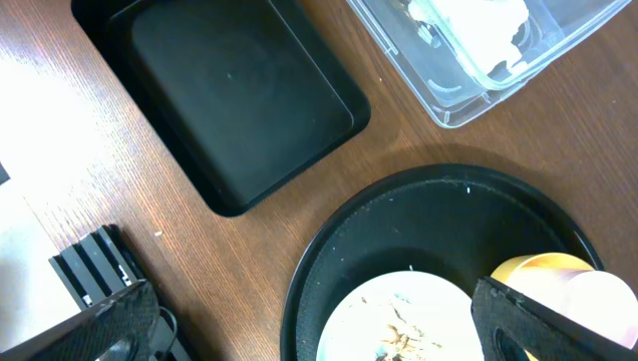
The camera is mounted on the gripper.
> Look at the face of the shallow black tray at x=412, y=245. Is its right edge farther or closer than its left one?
farther
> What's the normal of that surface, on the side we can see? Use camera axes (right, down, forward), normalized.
(0.08, -0.06, -1.00)
